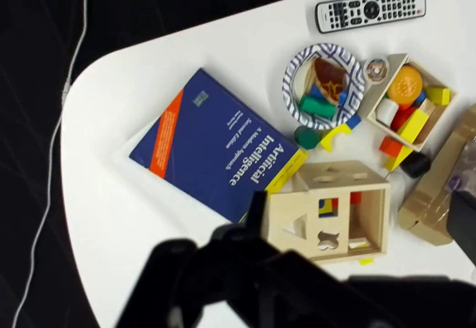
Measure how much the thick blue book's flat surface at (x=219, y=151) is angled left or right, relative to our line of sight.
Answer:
right by 5°
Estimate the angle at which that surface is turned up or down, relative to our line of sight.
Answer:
down by 12°
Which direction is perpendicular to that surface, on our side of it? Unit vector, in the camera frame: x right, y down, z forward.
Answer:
[0.14, 0.24, -0.96]
